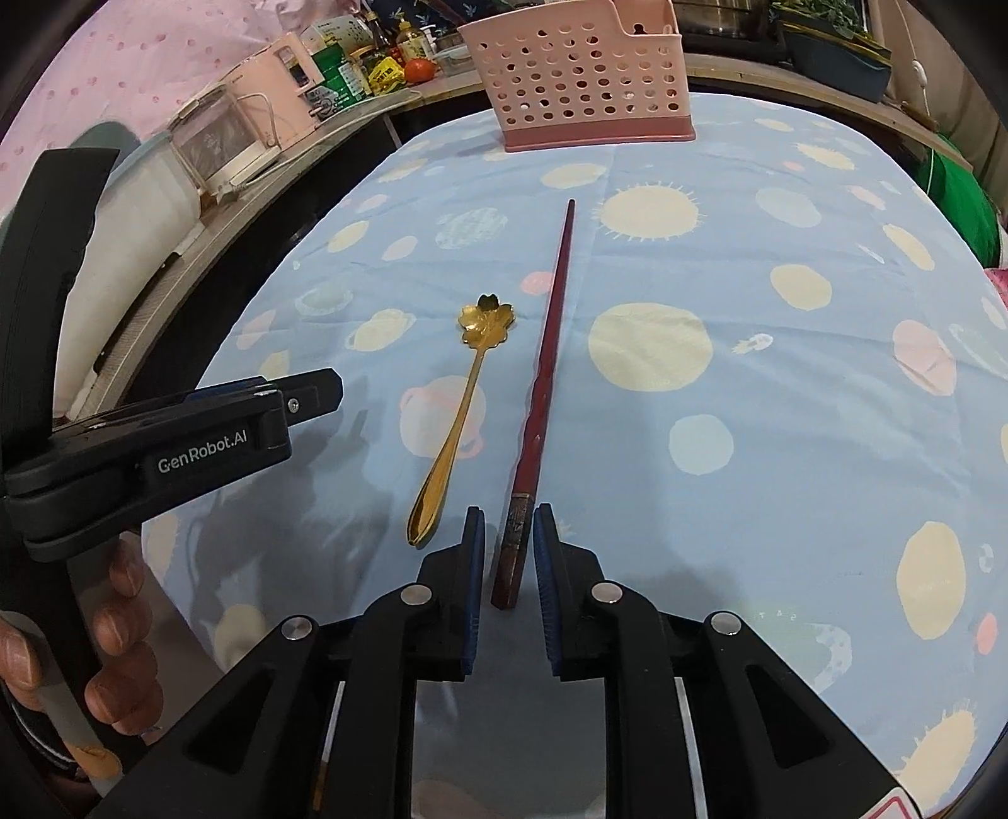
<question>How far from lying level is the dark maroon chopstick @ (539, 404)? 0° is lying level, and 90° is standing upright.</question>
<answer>1°.</answer>
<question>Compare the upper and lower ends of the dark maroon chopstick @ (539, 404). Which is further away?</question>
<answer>Upper.</answer>
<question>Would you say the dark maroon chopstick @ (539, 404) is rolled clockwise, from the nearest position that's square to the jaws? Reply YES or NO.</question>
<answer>YES</answer>
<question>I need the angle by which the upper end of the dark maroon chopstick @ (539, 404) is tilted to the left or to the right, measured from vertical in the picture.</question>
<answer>10° right.</answer>
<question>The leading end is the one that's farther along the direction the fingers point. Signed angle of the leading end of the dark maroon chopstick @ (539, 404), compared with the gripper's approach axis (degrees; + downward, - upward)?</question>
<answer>-47</answer>
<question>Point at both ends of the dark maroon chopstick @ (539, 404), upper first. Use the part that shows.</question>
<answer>(572, 199) and (501, 609)</answer>
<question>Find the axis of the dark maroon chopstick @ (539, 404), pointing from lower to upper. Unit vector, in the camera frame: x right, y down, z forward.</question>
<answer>x=0.19, y=-0.85, z=0.50</answer>
